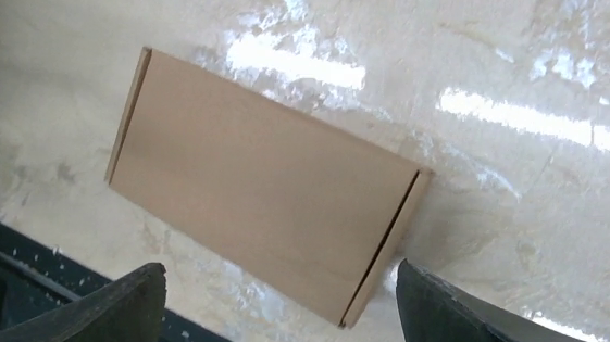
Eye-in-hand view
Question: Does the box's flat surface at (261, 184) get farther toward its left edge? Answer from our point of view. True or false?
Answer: True.

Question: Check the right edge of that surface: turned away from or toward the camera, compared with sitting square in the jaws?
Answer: Toward.

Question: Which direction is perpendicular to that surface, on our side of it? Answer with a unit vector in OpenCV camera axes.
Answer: [-0.36, 0.01, -0.93]

